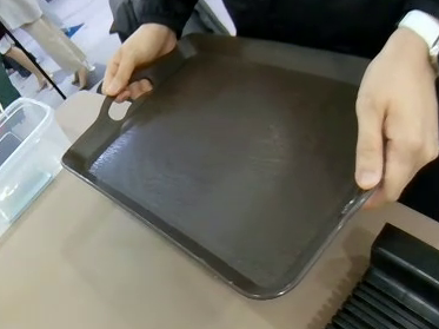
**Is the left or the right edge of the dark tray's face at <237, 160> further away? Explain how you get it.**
Normal (right, down, forward): x=-0.42, y=-0.64, z=-0.65
Result: left

